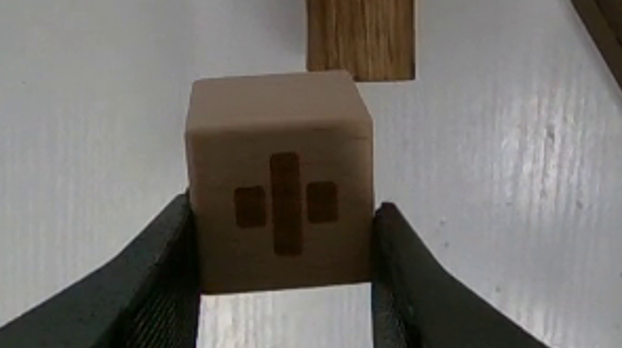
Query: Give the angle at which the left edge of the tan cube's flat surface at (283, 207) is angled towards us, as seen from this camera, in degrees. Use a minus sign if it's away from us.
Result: 3
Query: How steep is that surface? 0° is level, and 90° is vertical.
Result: 13°
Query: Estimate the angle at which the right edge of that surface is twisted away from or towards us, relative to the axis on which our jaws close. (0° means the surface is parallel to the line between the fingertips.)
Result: Away from us by 5°
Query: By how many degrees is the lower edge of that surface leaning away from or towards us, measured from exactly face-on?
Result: Away from us by 25°
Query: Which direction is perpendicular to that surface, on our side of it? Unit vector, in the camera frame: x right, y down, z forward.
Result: [0.07, 0.39, -0.92]
